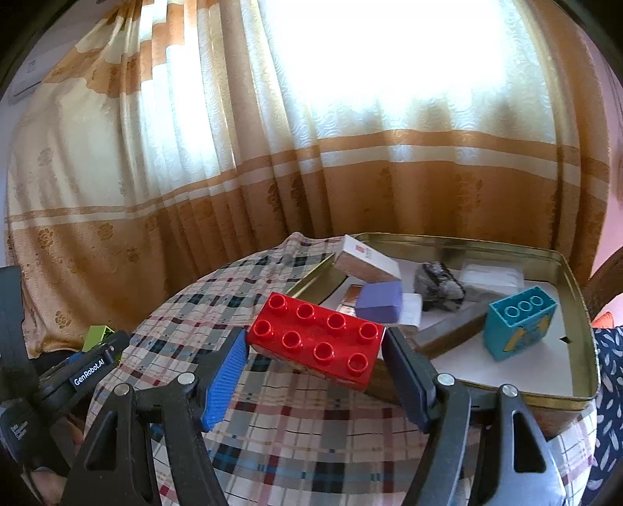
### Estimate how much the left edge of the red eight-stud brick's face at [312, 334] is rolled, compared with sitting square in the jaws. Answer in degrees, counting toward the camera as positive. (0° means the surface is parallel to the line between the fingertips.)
-5

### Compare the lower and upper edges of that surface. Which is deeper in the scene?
Upper

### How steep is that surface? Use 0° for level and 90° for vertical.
22°

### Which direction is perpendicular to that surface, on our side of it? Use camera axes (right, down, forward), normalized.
[-0.10, -0.69, -0.72]

